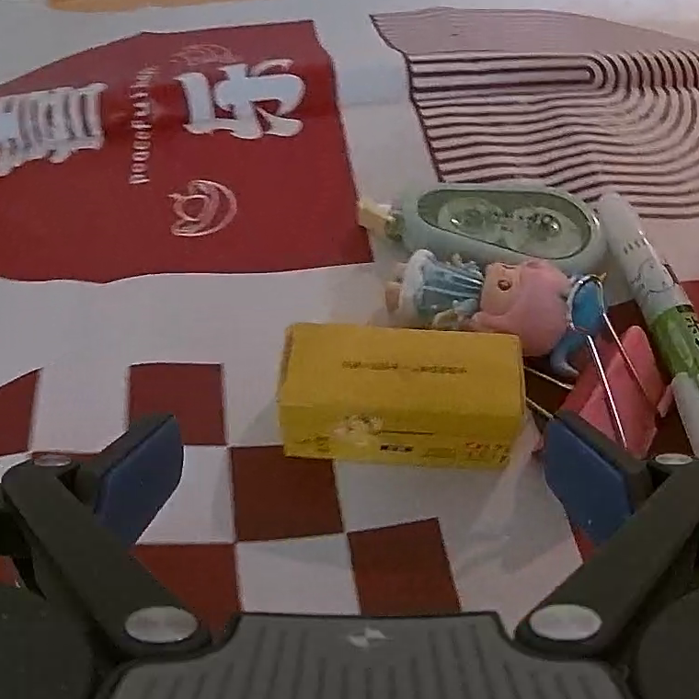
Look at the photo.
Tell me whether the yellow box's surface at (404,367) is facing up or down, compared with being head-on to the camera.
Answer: Up
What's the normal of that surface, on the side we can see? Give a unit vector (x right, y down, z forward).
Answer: [0.00, -0.55, -0.83]
